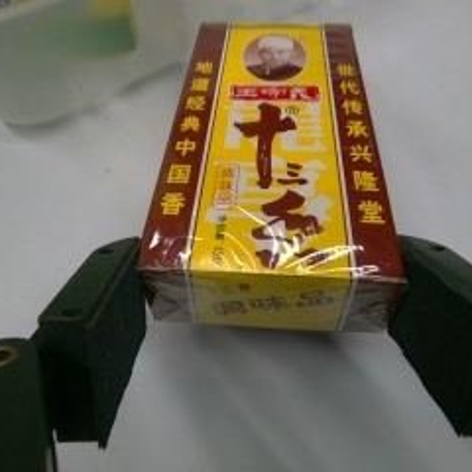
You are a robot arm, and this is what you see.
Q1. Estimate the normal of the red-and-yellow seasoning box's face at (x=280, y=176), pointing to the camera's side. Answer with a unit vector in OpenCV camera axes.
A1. (-0.01, -0.54, -0.84)

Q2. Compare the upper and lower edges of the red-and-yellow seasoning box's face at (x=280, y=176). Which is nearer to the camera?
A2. lower

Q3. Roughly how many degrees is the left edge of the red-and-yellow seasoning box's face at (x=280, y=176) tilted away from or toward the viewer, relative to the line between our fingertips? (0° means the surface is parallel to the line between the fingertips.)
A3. away by 2 deg

